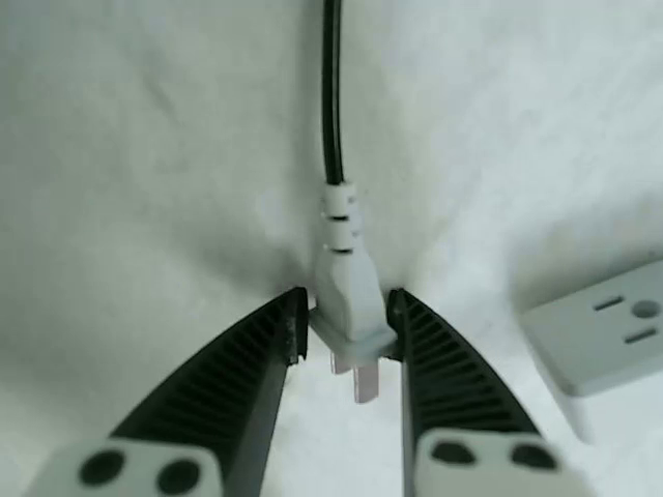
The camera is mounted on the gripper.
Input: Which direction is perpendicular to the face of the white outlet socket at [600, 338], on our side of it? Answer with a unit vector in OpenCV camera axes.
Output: (-0.49, -0.75, -0.45)
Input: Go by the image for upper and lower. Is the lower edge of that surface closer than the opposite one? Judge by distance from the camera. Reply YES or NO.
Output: YES
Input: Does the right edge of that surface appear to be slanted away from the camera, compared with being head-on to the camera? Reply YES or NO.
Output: NO
